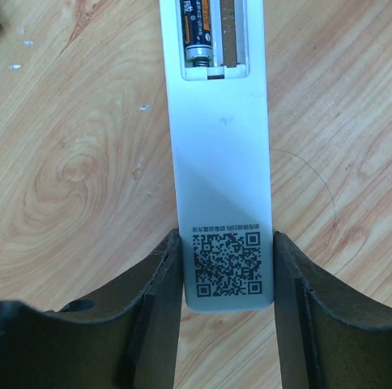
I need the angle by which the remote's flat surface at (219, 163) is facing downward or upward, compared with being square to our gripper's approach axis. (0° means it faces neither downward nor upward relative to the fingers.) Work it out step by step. Normal (right, down, forward): x=-0.08, y=0.14, z=-0.99
Fingers: x=0.07, y=-0.77, z=0.63
Result: up by 43°
